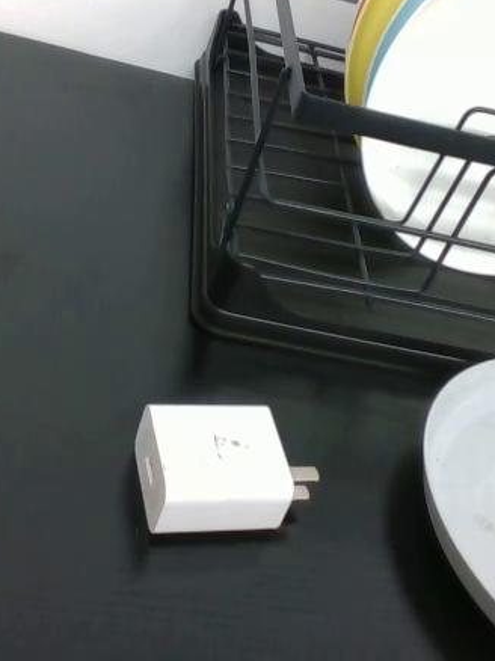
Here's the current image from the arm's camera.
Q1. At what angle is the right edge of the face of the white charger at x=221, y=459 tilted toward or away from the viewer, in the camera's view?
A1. 18° away

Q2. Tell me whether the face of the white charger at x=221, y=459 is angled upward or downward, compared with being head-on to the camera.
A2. up

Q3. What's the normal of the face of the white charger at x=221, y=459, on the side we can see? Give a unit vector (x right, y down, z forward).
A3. [0.27, -0.69, -0.67]

